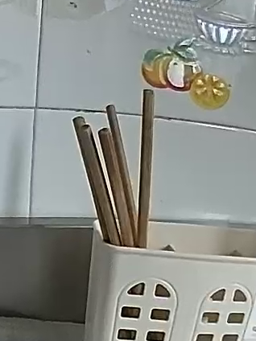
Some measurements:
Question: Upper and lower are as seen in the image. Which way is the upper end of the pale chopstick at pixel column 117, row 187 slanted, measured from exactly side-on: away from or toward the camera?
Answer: toward

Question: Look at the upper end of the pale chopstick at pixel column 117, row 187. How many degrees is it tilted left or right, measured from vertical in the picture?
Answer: left by 12 degrees

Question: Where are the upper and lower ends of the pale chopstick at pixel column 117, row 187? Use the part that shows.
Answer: column 104, row 128 and column 129, row 247

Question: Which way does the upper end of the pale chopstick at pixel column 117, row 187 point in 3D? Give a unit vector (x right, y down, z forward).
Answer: (-0.14, -0.80, -0.58)

